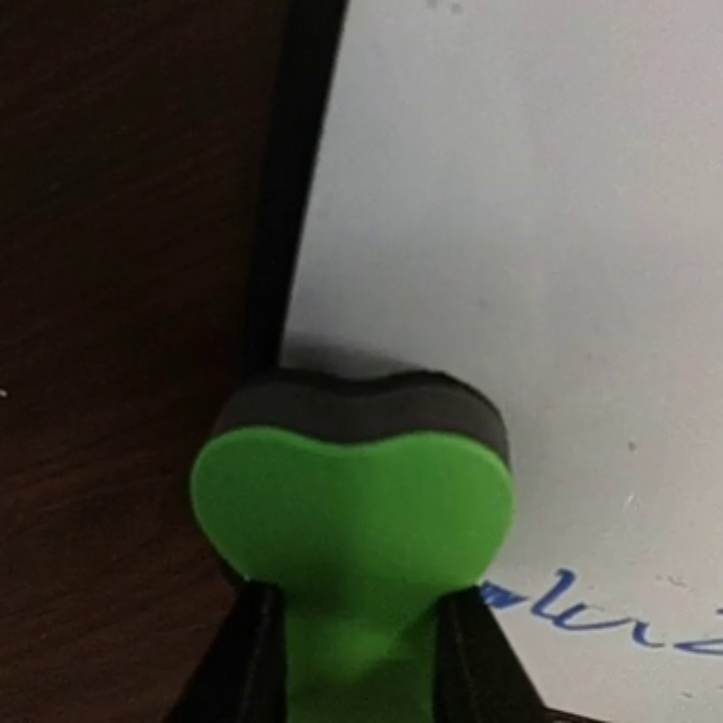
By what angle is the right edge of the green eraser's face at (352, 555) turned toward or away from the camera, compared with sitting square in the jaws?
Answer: 5 degrees toward
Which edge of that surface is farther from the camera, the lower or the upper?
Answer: Lower
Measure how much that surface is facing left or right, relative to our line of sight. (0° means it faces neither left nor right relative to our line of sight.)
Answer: 7 degrees left
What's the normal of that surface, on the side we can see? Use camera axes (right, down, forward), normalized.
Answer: (-0.08, 0.44, -0.90)
